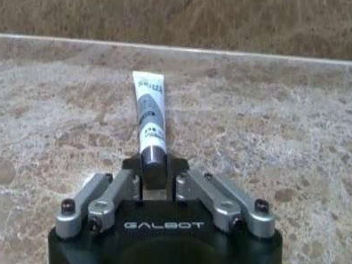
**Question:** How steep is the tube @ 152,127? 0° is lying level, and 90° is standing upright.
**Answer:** 78 degrees

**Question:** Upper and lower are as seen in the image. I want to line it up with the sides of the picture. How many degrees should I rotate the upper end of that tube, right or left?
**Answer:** turn it 4 degrees right

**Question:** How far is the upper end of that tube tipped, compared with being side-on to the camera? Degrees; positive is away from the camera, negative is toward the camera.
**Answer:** 57

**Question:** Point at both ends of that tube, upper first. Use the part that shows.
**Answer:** 148,69 and 157,188

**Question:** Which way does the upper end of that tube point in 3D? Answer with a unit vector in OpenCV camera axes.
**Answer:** (-0.12, -0.58, 0.81)

